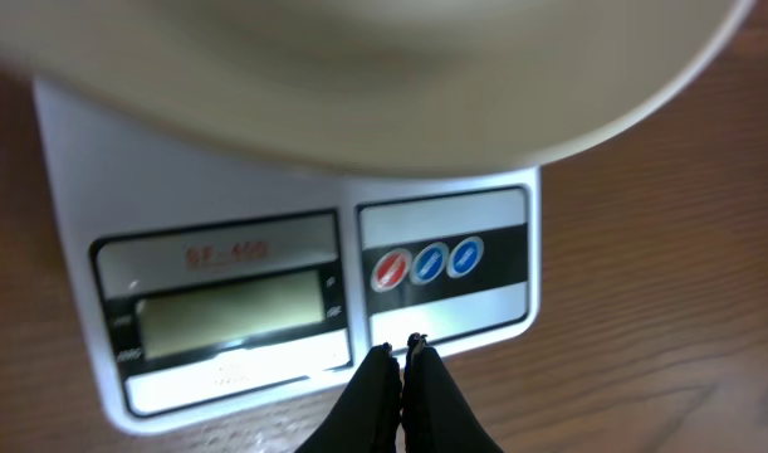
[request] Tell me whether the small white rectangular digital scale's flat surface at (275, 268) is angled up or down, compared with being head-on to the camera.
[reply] Down
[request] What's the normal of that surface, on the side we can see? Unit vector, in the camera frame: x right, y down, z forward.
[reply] x=0.31, y=0.13, z=-0.94
